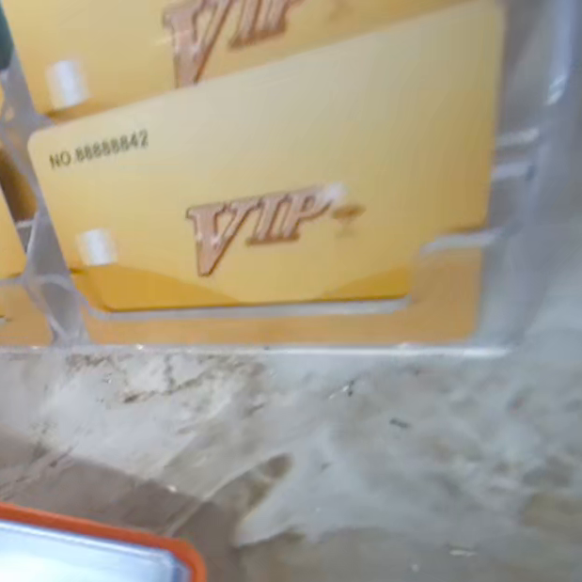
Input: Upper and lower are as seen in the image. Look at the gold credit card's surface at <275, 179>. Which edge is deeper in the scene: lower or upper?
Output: lower
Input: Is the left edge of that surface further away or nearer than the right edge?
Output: further away
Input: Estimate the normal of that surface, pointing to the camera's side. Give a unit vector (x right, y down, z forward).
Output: (-0.31, 0.55, -0.77)
